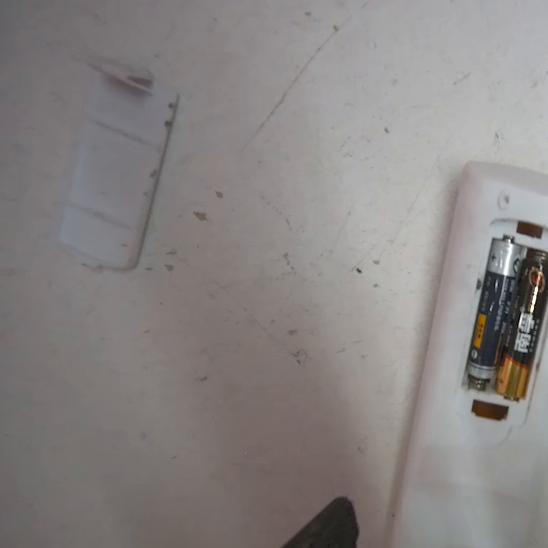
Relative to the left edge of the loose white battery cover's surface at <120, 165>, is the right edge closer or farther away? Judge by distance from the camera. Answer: Closer.
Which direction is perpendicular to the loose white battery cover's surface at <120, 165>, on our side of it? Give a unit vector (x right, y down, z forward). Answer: (-0.50, 0.03, -0.86)
